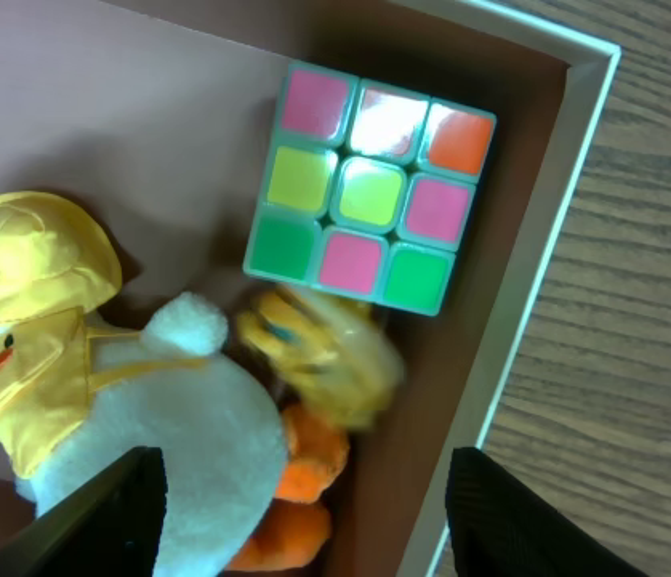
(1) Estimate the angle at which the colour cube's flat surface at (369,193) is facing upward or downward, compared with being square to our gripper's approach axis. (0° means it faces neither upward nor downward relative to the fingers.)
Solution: 12 degrees up
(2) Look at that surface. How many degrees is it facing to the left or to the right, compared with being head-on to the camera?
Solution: 10 degrees right
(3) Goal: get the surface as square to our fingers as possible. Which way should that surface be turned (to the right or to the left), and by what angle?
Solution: turn it 2 degrees left
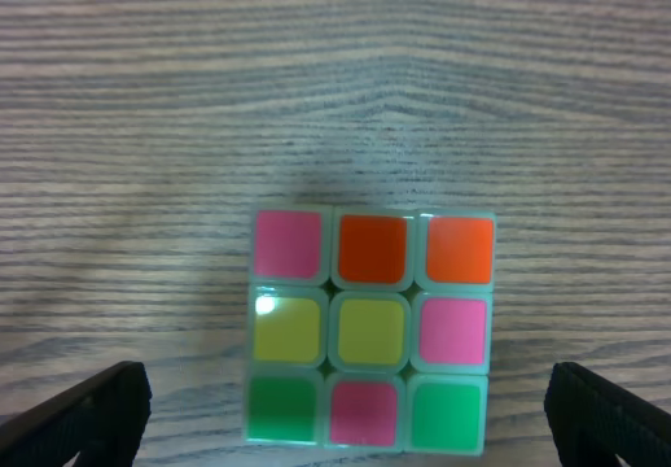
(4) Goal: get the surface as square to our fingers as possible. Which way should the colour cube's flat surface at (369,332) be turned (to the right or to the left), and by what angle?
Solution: 0 degrees
